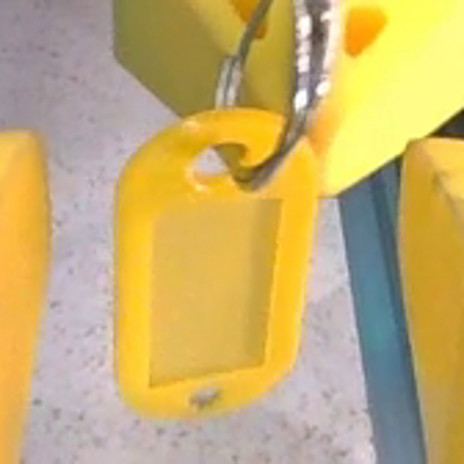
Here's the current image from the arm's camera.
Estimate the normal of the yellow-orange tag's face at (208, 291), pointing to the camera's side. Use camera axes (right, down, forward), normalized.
(0.17, 0.70, -0.70)

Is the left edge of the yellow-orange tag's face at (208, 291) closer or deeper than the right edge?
closer

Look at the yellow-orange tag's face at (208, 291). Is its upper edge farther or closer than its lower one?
closer

